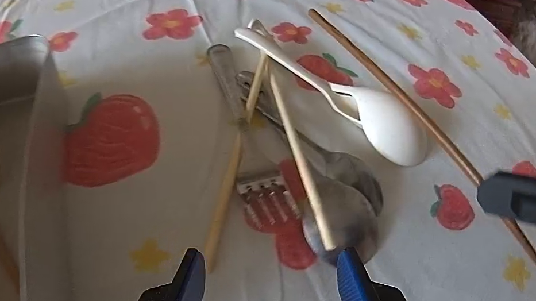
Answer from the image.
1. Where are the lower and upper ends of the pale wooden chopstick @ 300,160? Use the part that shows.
331,250 and 268,70
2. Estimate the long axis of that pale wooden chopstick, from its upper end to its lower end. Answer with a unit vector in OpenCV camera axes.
[0.20, 0.71, -0.68]
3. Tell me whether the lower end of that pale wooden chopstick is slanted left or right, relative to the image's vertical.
right
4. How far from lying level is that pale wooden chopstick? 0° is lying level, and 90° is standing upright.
7 degrees
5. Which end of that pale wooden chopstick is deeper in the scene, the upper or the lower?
upper
